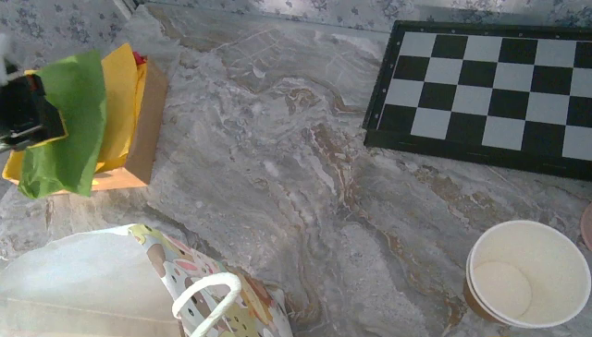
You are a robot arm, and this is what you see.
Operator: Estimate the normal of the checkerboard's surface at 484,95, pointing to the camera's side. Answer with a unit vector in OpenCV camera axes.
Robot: (-0.23, -0.48, -0.84)
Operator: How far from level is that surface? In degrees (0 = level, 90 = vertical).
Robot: 0°.
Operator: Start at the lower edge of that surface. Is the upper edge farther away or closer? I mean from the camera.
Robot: Farther away.
